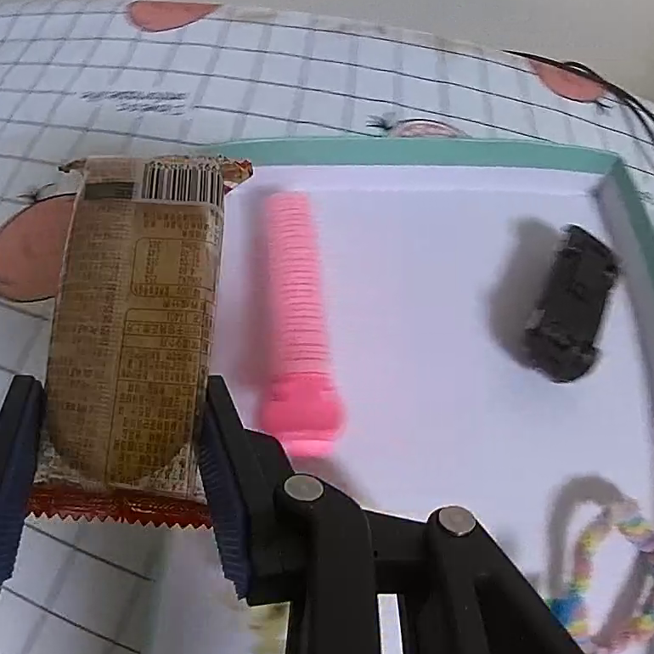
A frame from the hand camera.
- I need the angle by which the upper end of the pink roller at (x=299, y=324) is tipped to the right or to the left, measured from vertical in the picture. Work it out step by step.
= Ends: upper (x=284, y=192); lower (x=305, y=457)
Result: Left by 4°.
